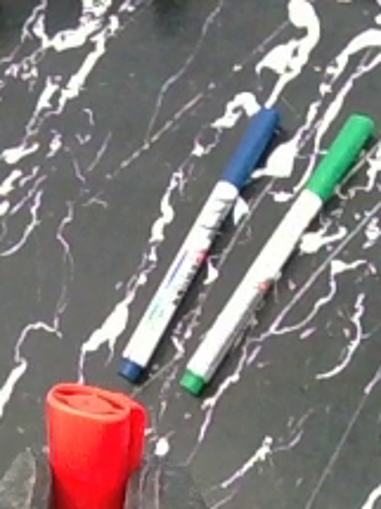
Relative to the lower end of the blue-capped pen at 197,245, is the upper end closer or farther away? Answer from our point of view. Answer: farther away
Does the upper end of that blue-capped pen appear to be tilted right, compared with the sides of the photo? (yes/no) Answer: yes
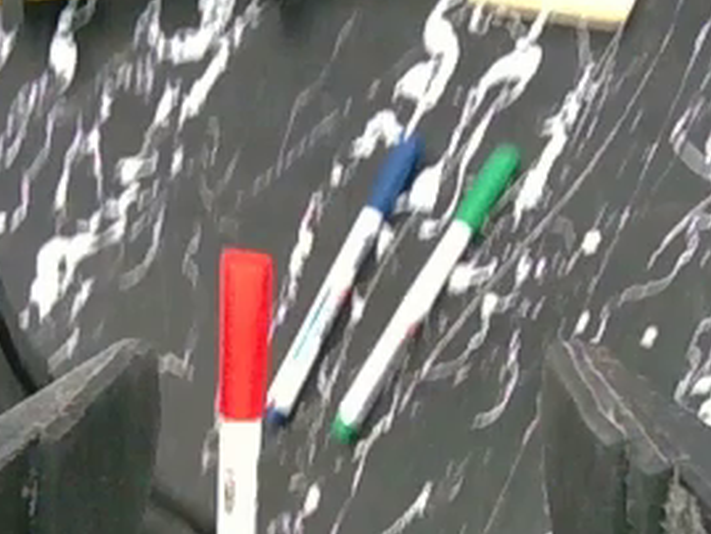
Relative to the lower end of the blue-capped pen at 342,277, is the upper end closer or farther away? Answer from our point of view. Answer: farther away
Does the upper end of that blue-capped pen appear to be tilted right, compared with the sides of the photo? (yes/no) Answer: yes
